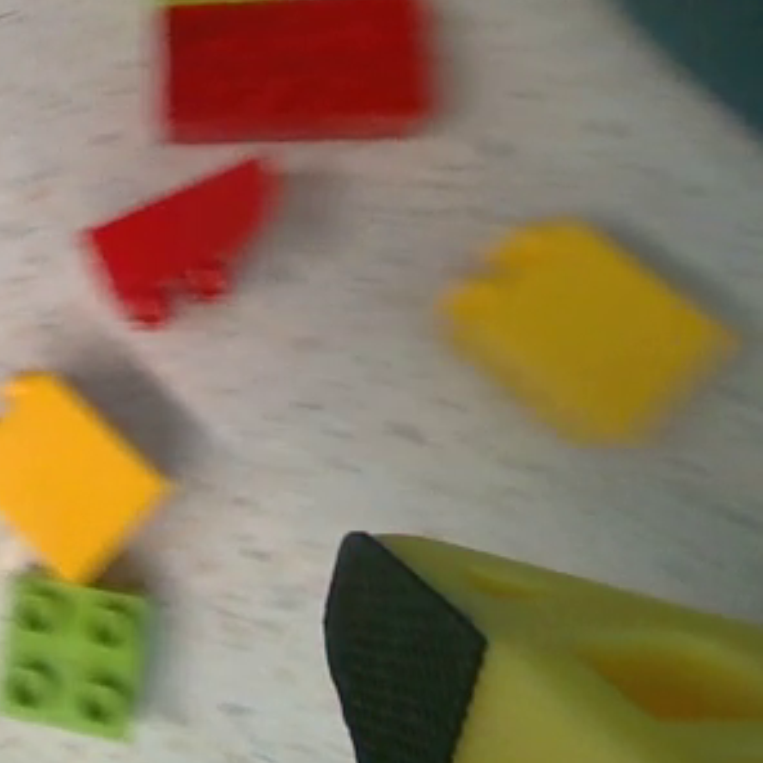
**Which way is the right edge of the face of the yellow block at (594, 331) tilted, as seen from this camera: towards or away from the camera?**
away

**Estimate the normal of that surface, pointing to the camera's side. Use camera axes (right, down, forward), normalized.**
[0.15, -0.07, -0.99]

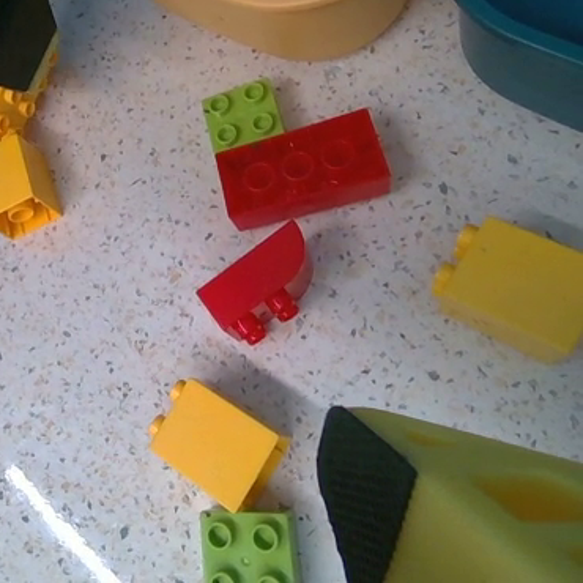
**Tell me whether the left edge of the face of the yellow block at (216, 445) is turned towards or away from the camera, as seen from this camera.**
away

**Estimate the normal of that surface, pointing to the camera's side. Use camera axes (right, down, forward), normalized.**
[-0.13, -0.22, -0.97]

